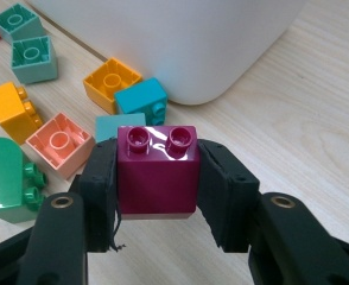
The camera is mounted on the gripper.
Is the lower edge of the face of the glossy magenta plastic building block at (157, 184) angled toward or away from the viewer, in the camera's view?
Away
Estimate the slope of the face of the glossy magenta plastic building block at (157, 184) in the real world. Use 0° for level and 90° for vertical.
43°
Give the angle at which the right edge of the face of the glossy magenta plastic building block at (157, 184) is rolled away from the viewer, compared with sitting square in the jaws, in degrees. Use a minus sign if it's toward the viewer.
-3
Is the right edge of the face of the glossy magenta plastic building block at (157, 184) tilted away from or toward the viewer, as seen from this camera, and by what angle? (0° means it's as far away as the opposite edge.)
3° away
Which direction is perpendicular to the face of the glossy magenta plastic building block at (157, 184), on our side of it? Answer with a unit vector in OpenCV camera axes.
x=0.11, y=0.25, z=-0.96
